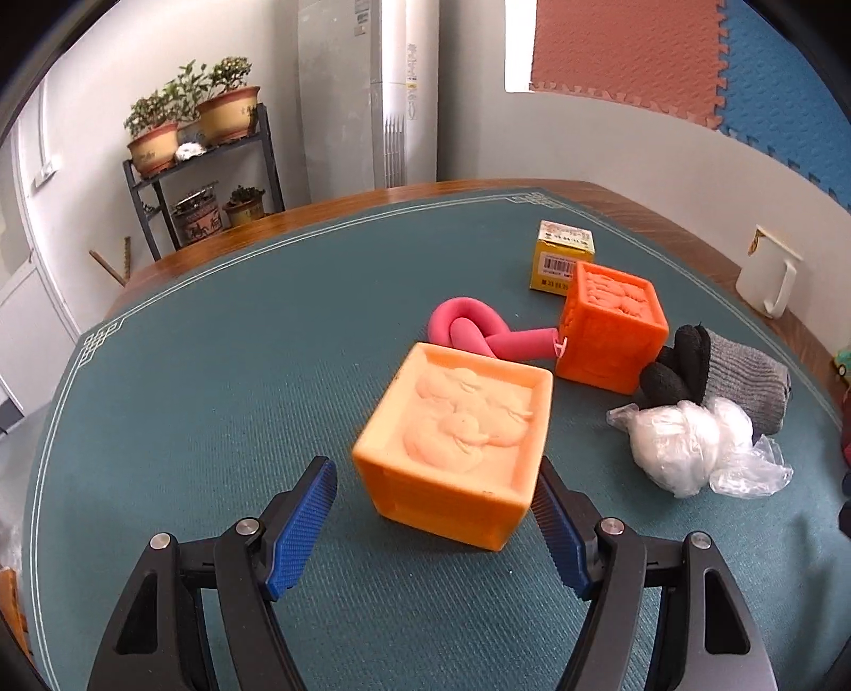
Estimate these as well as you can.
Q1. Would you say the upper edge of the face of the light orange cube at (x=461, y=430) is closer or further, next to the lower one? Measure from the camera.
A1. Further.

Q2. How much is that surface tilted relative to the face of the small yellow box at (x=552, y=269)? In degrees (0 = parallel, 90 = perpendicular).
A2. 89°.

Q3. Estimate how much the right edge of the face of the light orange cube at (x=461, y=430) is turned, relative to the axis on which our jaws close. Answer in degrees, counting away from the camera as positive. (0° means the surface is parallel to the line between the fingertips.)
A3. -1

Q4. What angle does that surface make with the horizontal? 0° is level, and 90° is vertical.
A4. 2°.

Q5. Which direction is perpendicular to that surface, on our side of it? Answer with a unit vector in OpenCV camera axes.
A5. x=-0.01, y=-0.74, z=-0.68

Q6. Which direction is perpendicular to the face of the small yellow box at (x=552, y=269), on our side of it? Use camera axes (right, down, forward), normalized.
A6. x=-0.36, y=0.63, z=-0.69

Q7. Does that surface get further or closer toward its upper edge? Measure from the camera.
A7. Closer.

